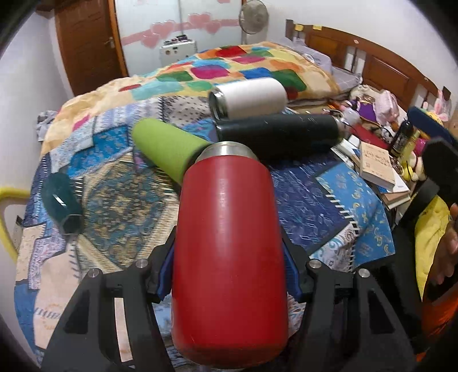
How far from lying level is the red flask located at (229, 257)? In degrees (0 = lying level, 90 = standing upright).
6°.
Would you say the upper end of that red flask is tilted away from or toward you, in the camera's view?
Away.
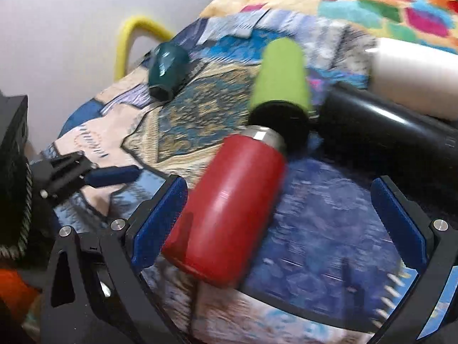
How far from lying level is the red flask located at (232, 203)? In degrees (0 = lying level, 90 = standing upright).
1°.
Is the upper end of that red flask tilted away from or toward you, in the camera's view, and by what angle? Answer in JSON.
{"direction": "away", "degrees": 21}
